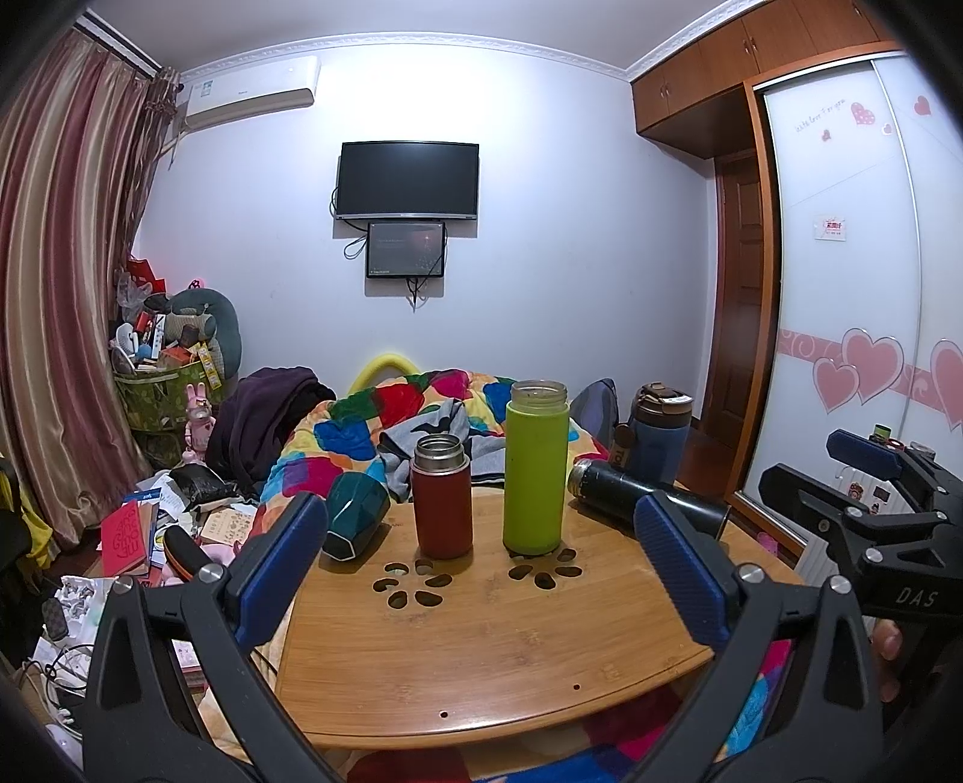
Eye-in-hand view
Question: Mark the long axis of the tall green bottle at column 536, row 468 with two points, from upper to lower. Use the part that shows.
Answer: column 539, row 381 and column 530, row 554

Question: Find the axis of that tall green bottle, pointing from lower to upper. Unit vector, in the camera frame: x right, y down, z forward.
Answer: x=-0.01, y=-0.98, z=-0.21

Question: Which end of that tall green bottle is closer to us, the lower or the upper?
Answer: The upper end

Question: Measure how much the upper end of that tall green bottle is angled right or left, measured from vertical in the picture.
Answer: Right by 3°

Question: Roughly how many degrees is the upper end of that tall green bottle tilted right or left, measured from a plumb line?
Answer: Left by 1°

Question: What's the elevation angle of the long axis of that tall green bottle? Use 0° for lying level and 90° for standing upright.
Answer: 86°

